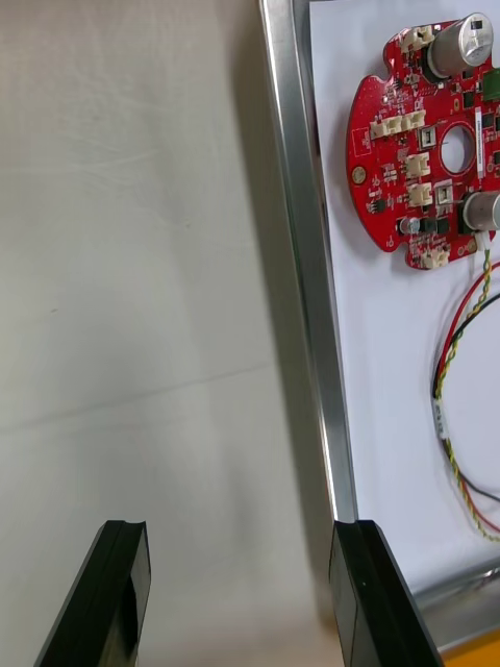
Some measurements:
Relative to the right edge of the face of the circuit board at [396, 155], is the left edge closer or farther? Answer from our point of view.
Closer
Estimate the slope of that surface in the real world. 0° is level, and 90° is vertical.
1°
